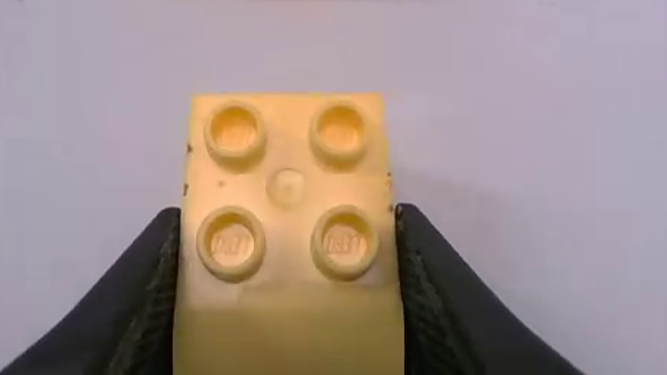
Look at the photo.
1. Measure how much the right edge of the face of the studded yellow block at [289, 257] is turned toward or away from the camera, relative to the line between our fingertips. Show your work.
Normal (right, down, forward): [0.09, -0.19, -0.98]
Line between the fingertips: [1.00, -0.02, 0.06]
Result: 2 degrees away from the camera
